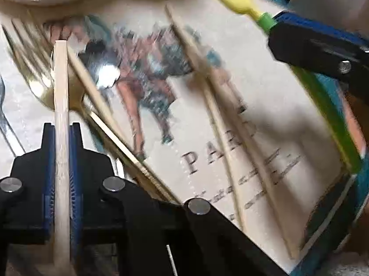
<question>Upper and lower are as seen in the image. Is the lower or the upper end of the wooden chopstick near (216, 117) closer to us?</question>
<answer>The lower end.</answer>
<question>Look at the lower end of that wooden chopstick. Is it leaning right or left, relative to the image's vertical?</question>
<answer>Right.</answer>
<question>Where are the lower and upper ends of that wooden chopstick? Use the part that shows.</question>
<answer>(243, 235) and (169, 3)</answer>
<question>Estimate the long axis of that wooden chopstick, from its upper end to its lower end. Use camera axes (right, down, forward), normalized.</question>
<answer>[0.28, 0.94, -0.20]</answer>
